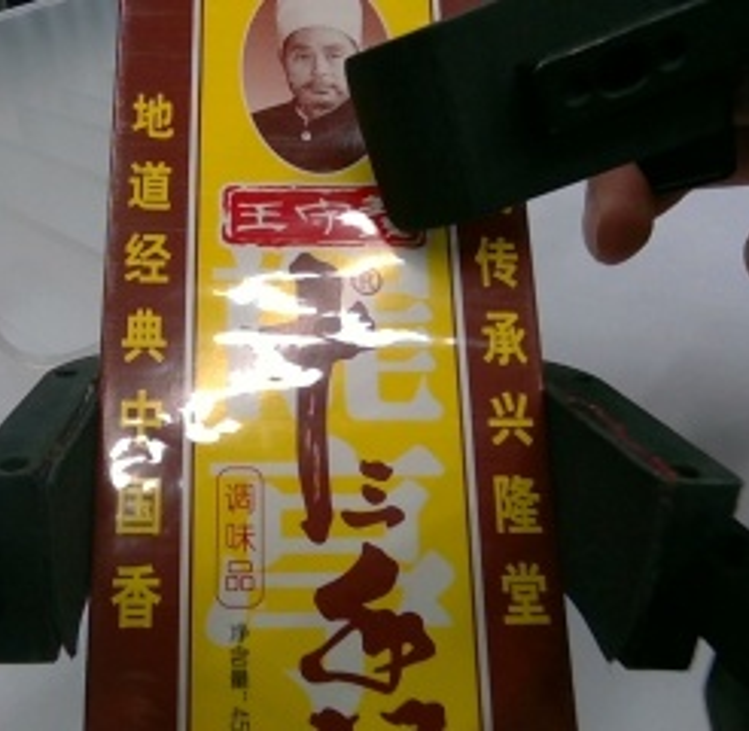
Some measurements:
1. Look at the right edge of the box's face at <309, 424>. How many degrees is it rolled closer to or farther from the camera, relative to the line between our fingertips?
0 degrees
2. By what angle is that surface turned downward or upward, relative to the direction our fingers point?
upward by 31 degrees
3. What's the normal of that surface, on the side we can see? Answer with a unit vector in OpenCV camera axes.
x=0.19, y=-0.21, z=-0.96
